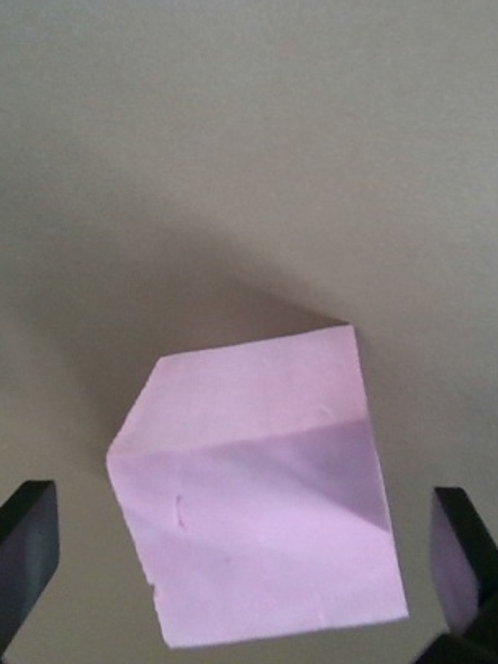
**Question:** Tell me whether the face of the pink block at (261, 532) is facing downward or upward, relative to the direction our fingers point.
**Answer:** down

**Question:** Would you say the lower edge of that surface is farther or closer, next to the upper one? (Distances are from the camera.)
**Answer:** farther

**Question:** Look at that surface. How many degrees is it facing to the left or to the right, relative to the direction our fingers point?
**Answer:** 2 deg left

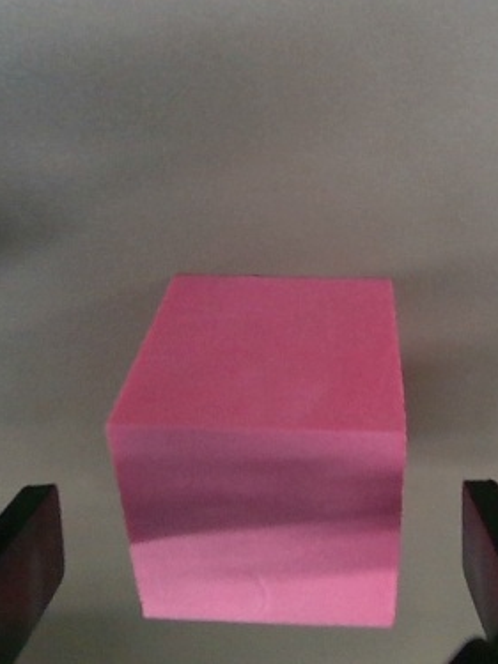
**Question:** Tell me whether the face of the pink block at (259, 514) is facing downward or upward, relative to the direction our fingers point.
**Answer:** down

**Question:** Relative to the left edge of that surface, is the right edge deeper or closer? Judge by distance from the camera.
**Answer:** closer

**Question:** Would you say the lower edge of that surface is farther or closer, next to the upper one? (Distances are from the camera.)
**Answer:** farther

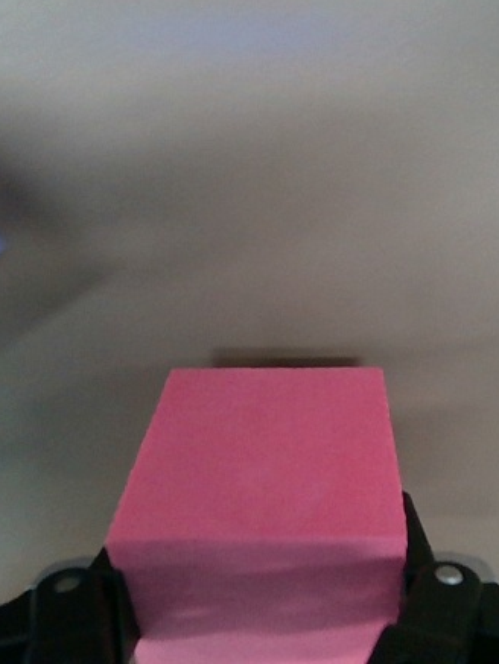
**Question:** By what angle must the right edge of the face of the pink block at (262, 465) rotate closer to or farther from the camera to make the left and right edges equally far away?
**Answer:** turn it 8 deg farther from the camera

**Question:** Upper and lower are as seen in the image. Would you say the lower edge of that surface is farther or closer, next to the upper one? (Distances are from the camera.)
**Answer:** closer

